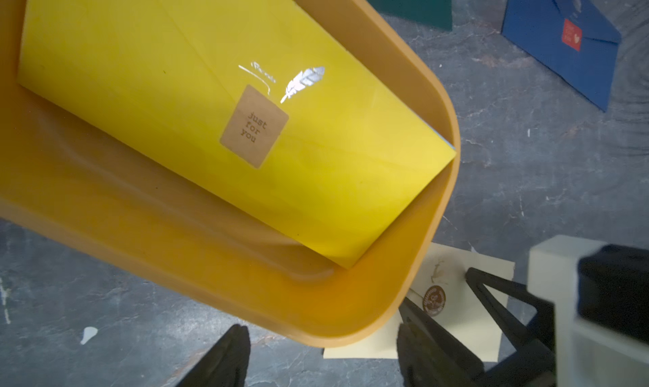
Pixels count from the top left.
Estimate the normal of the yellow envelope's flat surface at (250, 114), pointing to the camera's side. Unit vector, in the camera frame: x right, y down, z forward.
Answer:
x=0.12, y=0.33, z=-0.94
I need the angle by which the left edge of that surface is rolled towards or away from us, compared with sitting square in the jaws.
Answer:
6° towards
